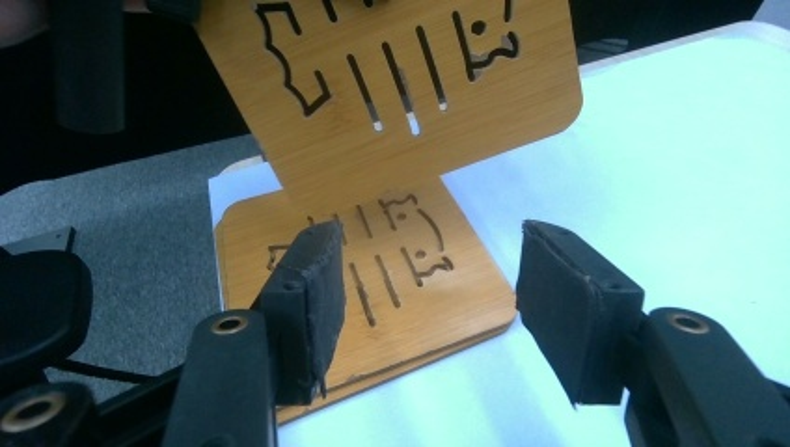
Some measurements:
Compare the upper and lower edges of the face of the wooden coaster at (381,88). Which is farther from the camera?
lower
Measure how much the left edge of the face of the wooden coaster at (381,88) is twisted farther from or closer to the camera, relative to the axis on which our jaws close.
2 degrees closer
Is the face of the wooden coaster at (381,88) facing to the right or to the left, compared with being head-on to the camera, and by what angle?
0 degrees
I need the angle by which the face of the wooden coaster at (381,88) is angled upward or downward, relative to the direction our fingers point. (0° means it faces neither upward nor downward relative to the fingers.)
10 degrees down
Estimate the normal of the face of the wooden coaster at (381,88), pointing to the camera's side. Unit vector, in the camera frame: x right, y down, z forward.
[0.03, 0.47, -0.88]
